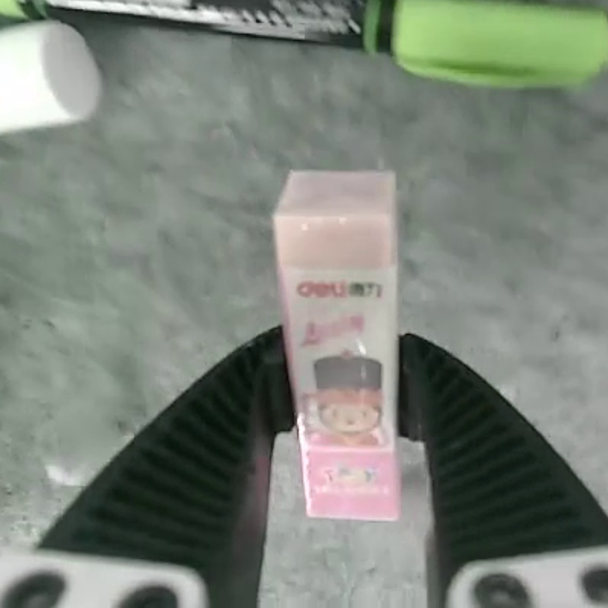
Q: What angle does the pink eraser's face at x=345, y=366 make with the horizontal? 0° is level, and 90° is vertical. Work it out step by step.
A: Normal (right, down, forward): x=-0.12, y=0.57, z=-0.81
Up: x=-0.21, y=0.55, z=-0.81
Result: 5 deg.
